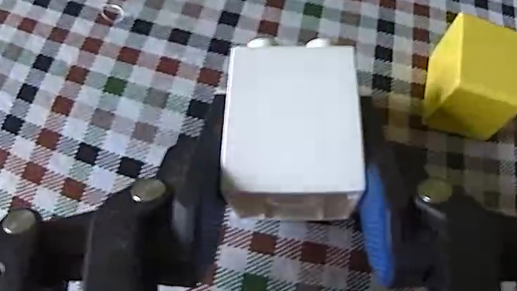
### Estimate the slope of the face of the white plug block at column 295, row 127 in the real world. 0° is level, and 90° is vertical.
10°

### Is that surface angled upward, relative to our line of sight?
Yes

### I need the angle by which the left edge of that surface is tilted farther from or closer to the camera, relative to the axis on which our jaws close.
Farther by 3°

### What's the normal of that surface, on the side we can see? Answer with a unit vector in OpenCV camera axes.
[-0.09, -0.36, -0.93]

